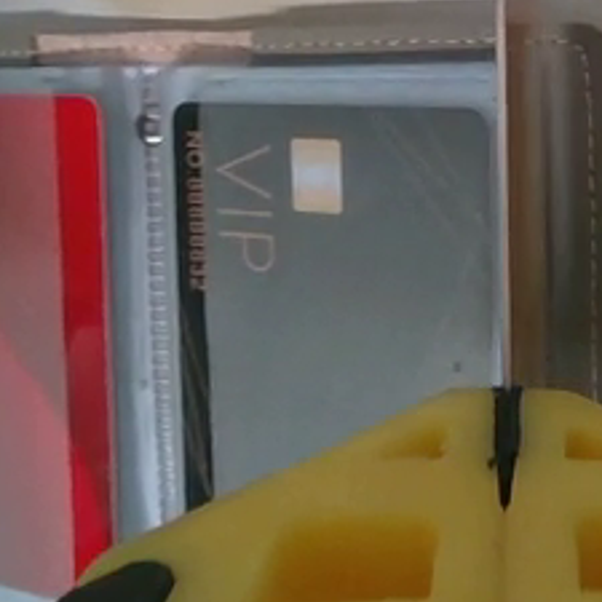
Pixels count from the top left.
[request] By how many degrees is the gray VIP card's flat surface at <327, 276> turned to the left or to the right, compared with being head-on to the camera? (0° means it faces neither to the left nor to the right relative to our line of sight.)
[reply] 31 degrees left
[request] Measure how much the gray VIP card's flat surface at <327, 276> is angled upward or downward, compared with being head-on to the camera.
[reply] 15 degrees down
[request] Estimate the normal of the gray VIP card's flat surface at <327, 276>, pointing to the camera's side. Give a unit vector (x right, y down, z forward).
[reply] (-0.52, 0.25, -0.82)
